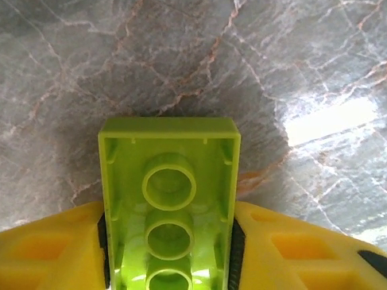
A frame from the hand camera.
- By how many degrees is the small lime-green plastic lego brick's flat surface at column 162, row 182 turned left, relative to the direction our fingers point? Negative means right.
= -1
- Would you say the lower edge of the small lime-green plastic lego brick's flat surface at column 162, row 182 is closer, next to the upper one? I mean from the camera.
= no
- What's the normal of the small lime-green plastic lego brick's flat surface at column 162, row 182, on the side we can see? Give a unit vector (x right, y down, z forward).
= [0.08, 0.43, -0.90]
